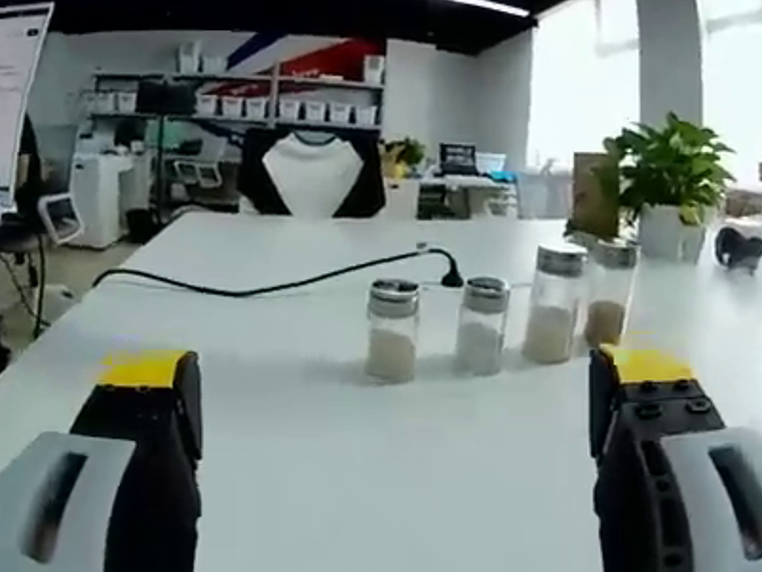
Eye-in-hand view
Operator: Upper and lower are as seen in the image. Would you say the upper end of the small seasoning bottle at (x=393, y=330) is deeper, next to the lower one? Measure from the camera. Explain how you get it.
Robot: Ends: upper (x=395, y=279); lower (x=390, y=381)
Axis, lower to upper (right, down, forward): [0.04, -0.95, -0.32]
Result: No
